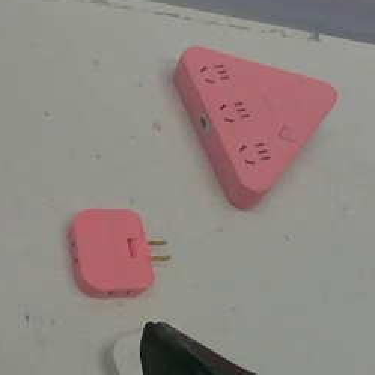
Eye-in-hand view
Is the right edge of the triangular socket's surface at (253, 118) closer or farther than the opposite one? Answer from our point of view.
farther
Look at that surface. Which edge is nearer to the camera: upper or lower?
the lower edge
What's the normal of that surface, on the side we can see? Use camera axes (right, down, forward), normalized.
[0.25, -0.48, -0.84]
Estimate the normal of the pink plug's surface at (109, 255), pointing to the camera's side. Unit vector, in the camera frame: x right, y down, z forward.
[0.44, -0.50, -0.74]
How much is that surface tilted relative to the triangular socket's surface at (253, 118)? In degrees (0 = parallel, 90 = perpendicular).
12 deg
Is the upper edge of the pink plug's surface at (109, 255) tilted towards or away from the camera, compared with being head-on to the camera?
away
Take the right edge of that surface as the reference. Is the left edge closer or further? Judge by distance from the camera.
closer
